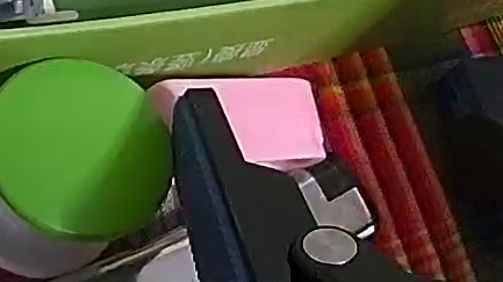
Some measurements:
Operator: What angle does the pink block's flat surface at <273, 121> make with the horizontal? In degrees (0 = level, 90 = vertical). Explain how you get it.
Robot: Normal (right, down, forward): x=0.63, y=-0.27, z=-0.73
Up: x=0.44, y=-0.42, z=-0.80
Result: 14°.
